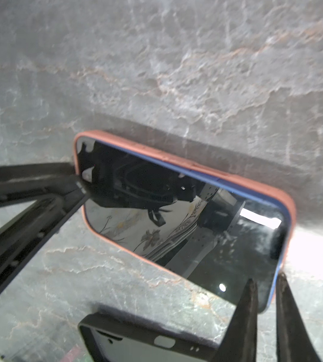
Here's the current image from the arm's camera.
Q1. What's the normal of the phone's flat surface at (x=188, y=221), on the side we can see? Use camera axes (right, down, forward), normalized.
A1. x=-0.67, y=0.31, z=-0.67

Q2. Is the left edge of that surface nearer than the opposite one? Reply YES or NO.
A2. NO

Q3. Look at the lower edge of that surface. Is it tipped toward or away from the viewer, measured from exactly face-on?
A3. Away

